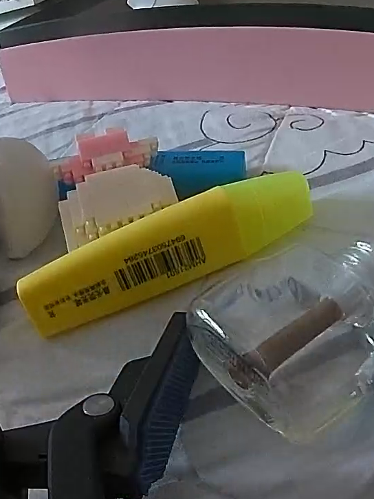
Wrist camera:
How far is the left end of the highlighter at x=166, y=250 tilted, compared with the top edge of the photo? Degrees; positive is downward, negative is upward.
23
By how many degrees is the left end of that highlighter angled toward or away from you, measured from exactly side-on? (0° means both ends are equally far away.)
6° toward me
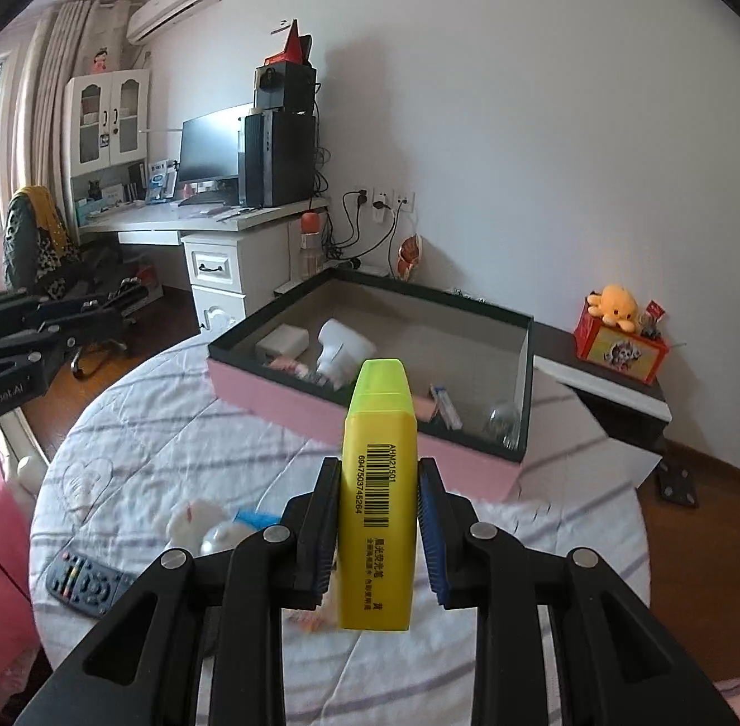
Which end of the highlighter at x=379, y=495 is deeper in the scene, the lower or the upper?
the upper end
